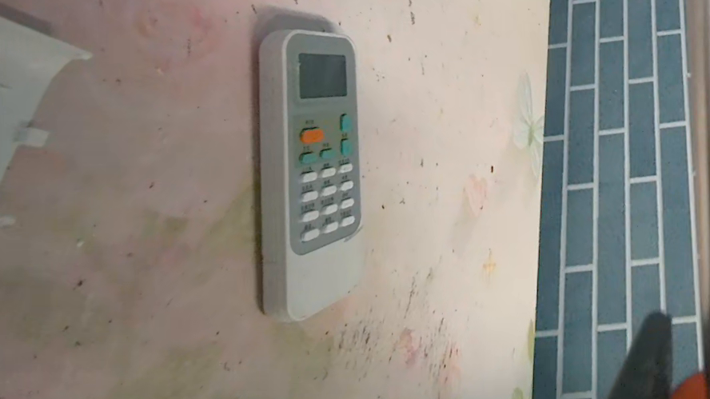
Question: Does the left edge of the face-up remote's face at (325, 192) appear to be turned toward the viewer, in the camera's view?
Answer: Yes

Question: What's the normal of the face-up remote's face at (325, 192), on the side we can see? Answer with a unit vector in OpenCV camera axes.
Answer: (0.82, -0.01, -0.57)

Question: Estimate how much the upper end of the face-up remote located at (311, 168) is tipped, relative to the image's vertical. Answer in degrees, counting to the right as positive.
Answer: -1

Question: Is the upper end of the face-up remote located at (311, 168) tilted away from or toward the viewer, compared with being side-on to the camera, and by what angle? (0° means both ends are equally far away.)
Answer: Toward by 4°

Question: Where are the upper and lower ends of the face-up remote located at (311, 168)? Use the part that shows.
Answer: (308, 29) and (313, 315)

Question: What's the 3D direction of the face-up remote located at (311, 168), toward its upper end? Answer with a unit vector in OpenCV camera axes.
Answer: (-0.09, -0.99, -0.11)

